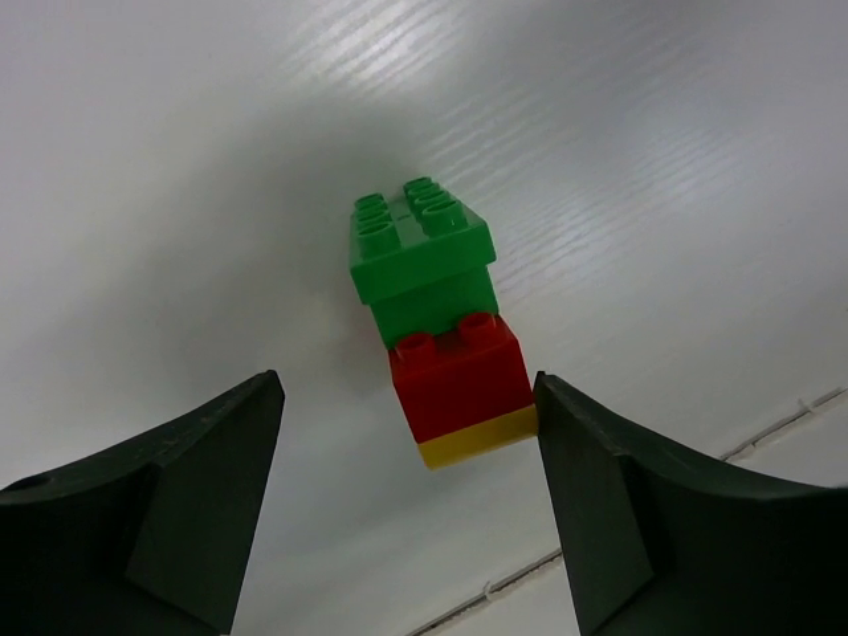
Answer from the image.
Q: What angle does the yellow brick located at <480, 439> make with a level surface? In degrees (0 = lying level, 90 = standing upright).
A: 2°.
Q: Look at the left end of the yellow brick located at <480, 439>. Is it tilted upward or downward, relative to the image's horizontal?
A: Down.
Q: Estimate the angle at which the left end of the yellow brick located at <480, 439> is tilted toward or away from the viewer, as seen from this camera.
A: 0°.
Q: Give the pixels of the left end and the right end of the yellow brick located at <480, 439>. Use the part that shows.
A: <421, 458> and <539, 419>
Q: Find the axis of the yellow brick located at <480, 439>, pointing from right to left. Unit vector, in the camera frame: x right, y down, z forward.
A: [-0.95, 0.32, 0.02]
